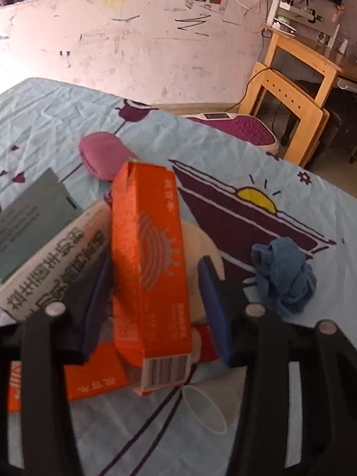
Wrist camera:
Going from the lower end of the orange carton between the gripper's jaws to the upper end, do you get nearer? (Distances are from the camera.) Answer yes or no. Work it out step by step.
Ends: upper (143, 161); lower (158, 391)
Axis, lower to upper (right, down, forward): x=-0.10, y=-0.95, z=0.30
Result: no
